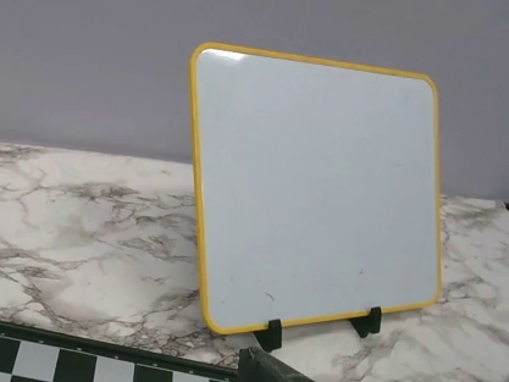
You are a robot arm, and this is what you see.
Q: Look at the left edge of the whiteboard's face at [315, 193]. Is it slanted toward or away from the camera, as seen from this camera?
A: toward
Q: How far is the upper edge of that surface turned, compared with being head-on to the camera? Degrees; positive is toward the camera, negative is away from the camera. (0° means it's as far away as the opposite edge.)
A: -9
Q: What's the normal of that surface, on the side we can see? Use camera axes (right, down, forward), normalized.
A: x=0.61, y=-0.13, z=-0.78
